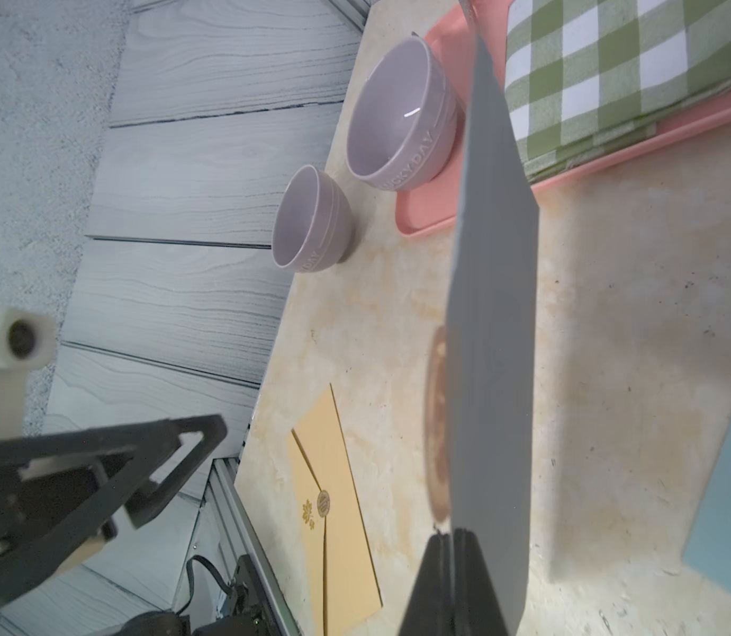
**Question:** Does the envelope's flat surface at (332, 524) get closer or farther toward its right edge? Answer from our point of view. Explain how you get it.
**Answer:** Normal (right, down, forward): (-0.82, -0.20, -0.54)
Result: Closer

